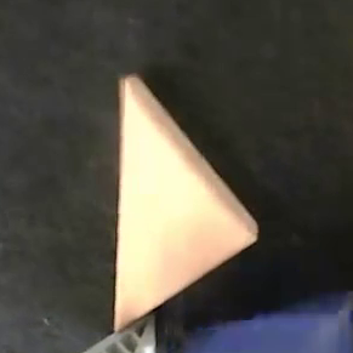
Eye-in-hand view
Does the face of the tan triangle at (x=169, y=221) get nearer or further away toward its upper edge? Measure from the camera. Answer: Nearer
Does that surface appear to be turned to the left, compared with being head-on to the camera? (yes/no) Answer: Yes
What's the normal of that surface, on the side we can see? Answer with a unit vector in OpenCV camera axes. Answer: [-0.19, 0.29, -0.94]
